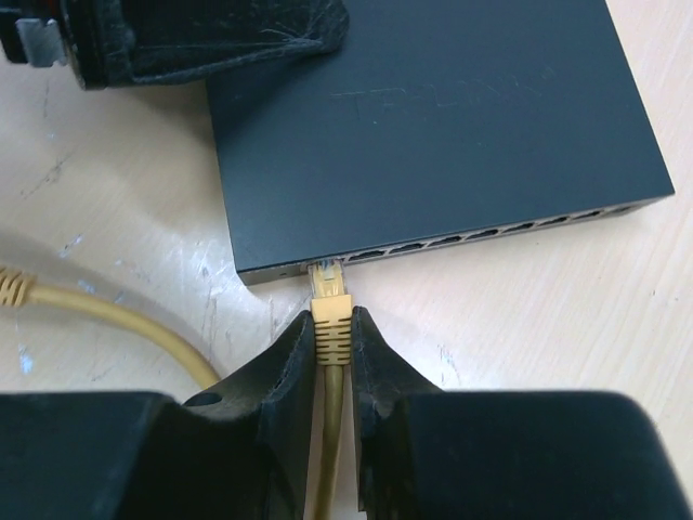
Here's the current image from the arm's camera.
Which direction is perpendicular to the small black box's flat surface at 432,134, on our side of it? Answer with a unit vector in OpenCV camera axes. [0.09, -0.17, -0.98]
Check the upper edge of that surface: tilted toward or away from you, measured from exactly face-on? Away.
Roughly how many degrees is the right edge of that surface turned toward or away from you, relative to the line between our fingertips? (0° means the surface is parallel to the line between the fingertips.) 6° away.
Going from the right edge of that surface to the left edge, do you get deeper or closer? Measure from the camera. Closer.
